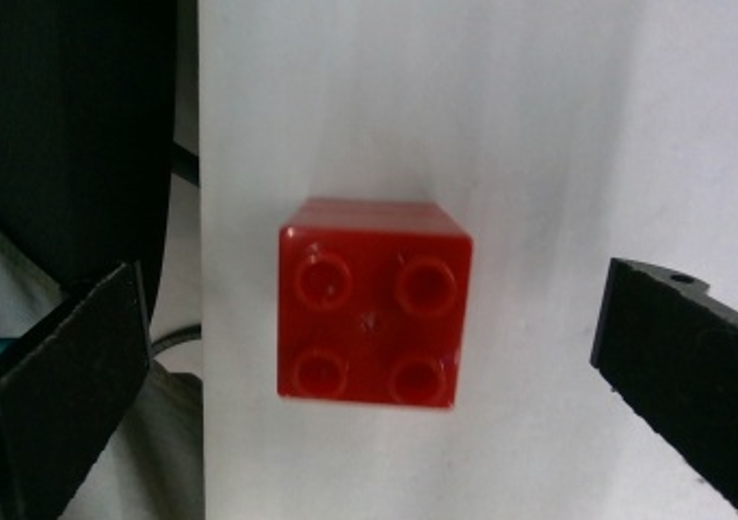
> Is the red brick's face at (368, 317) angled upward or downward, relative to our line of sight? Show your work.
Normal (right, down, forward): [0.04, 0.21, -0.98]
Result: Down
